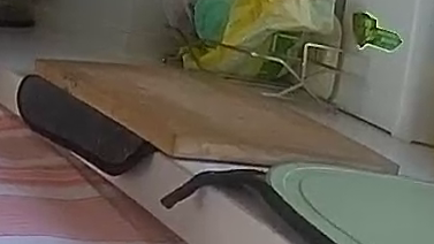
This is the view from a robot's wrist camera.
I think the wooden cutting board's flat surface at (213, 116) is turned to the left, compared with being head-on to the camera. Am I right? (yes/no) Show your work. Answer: Normal (right, down, forward): x=0.18, y=-0.96, z=-0.20
Result: no
